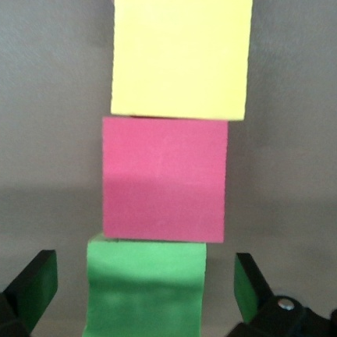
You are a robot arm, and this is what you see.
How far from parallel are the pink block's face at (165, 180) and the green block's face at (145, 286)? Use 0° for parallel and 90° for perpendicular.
3°.
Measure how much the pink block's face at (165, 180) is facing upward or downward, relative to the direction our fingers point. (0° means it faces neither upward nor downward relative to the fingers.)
2° down.
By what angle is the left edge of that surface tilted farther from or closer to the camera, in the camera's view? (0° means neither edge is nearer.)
4° farther.
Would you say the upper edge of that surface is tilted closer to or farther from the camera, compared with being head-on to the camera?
Closer.
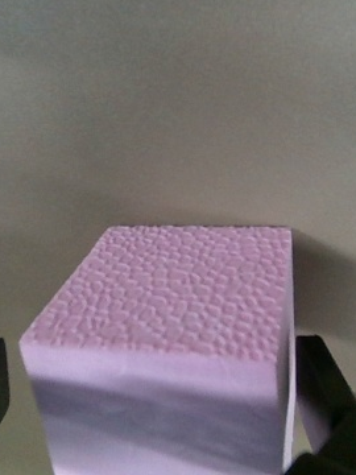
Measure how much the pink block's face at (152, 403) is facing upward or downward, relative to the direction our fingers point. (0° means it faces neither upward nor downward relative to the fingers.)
13° down.
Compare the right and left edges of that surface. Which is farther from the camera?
Left.
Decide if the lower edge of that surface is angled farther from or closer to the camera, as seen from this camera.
Farther.
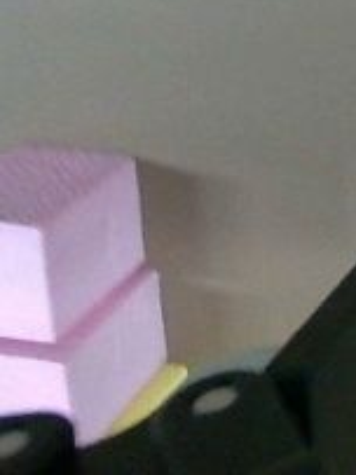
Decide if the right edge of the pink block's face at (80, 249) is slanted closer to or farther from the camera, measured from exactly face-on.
Farther.
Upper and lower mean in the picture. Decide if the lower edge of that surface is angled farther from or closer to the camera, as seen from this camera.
Farther.
